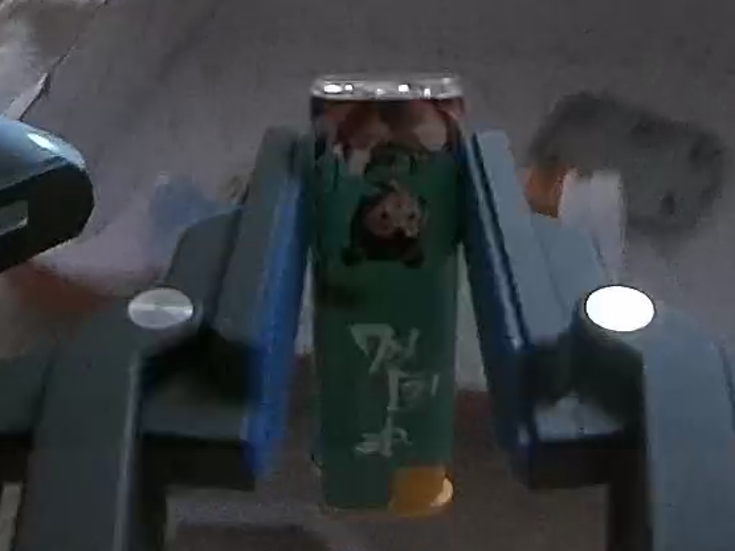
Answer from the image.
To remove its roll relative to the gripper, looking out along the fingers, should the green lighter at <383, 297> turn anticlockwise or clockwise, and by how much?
0°
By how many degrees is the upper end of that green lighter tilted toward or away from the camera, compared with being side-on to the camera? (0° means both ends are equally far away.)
Toward the camera by 20°
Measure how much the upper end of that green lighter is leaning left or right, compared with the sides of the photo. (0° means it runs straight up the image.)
Right by 1°
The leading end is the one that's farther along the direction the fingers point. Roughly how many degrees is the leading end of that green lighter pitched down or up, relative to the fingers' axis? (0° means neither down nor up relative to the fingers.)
Up by 69°
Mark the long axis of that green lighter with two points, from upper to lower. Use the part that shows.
<385, 76> and <380, 515>
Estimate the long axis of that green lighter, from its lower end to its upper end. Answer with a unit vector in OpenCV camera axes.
[0.01, -0.96, -0.29]
